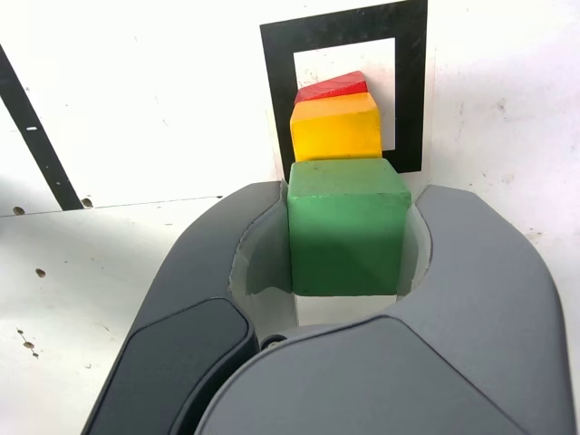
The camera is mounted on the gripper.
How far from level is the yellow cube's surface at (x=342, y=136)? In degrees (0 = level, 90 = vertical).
14°

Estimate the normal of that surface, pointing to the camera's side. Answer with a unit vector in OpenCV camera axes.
x=-0.13, y=0.28, z=-0.95

